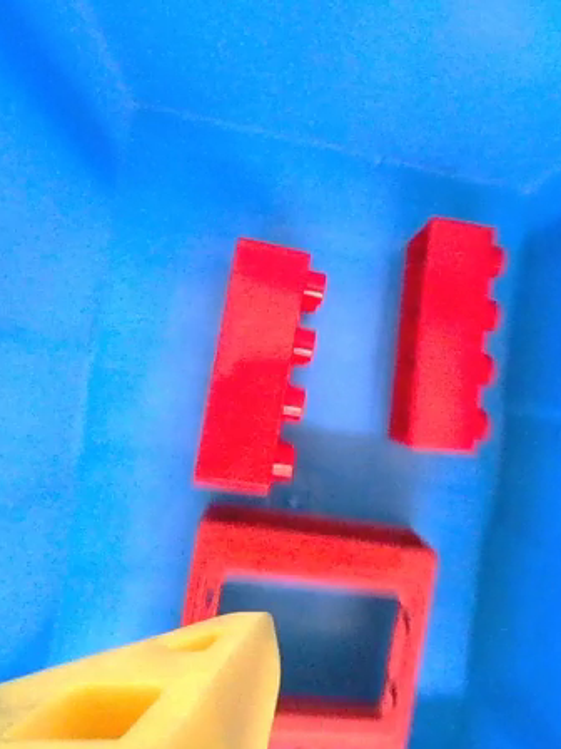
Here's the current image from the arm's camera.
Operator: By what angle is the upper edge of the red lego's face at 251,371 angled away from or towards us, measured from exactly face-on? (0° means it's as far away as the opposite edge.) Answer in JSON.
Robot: {"direction": "away", "degrees": 5}
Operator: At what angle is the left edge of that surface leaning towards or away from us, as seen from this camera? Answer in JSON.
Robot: {"direction": "away", "degrees": 4}
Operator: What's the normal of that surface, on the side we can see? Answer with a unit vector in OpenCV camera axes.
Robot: (-0.03, -0.09, -1.00)
